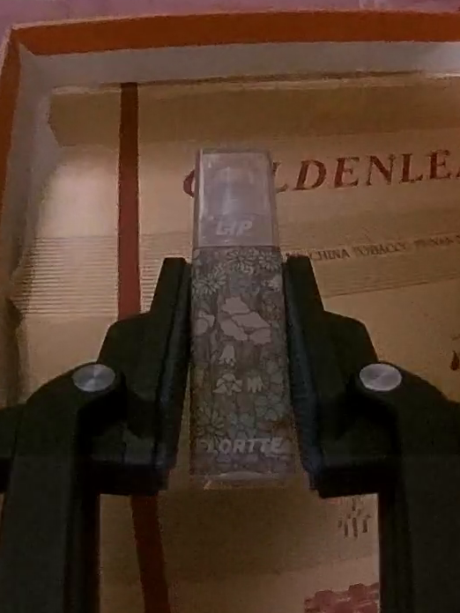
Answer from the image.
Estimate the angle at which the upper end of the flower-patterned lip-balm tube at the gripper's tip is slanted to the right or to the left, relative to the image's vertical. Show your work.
Ends: upper [235, 149]; lower [243, 485]
Result: to the left by 1 degree

